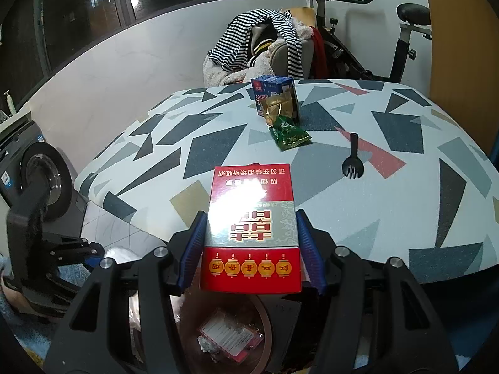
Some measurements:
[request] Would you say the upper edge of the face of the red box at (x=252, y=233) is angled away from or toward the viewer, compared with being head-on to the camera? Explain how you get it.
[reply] Normal (right, down, forward): (-0.10, -0.54, -0.84)
Result: away
